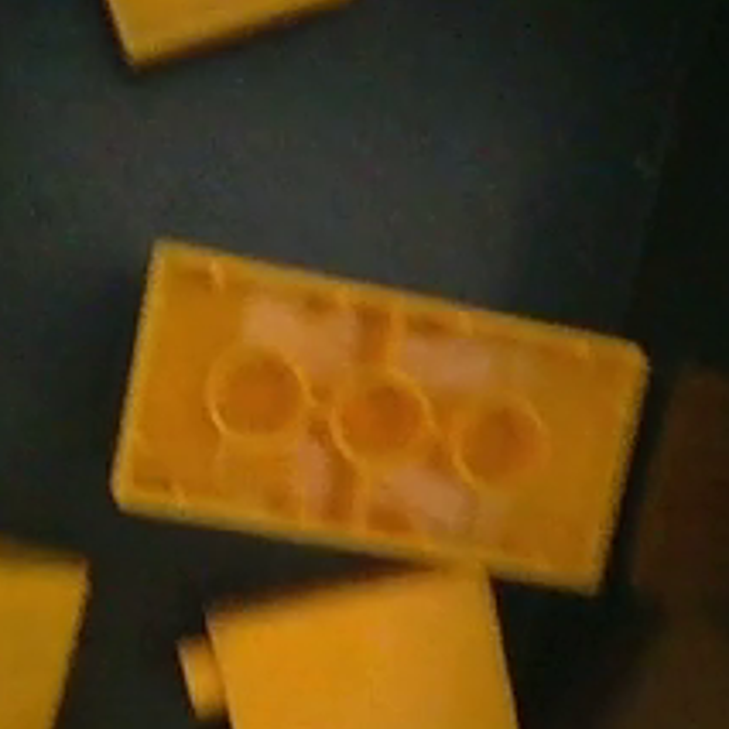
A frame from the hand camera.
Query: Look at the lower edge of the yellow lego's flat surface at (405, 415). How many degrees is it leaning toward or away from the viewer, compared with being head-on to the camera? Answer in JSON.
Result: {"direction": "away", "degrees": 2}
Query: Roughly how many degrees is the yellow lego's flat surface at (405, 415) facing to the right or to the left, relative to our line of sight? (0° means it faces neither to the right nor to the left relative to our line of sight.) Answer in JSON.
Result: {"direction": "right", "degrees": 11}
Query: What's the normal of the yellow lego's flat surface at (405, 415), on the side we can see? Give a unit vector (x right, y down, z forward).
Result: (0.17, 0.00, -0.99)
